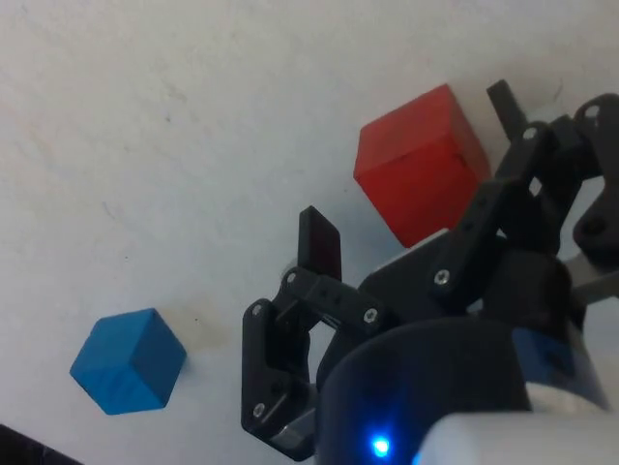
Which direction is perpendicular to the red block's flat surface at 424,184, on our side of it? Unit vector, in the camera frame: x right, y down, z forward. (-0.16, 0.61, -0.77)
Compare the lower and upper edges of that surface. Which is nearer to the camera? The upper edge
